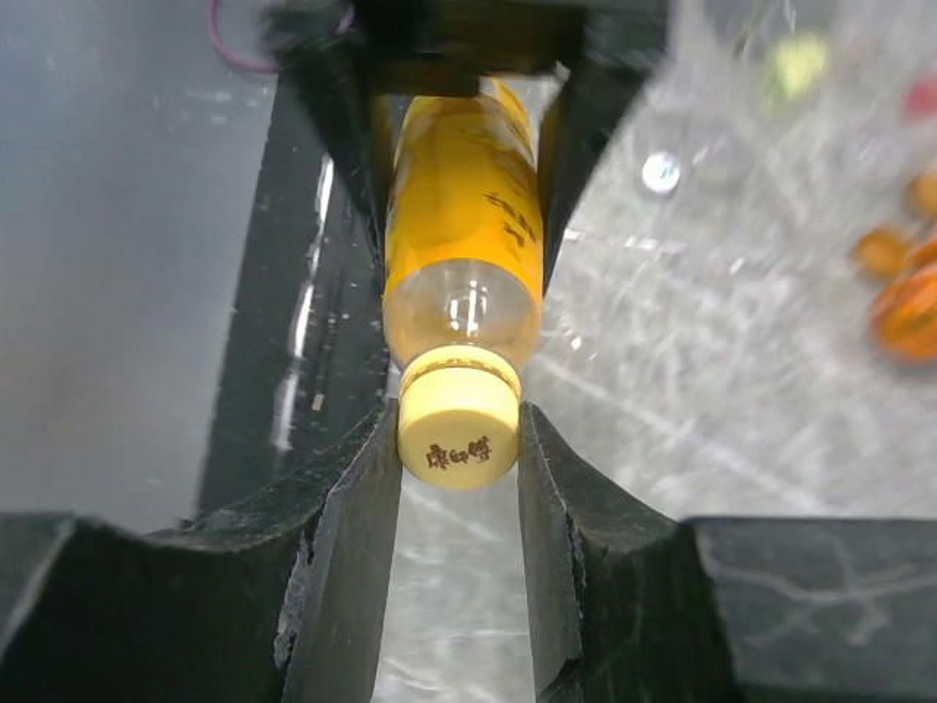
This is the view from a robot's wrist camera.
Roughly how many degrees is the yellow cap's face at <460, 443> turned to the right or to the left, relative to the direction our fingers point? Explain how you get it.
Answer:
Normal (right, down, forward): [0.05, 0.57, -0.82]
Fingers: [0.02, -0.77, 0.64]
Result: to the right by 5 degrees
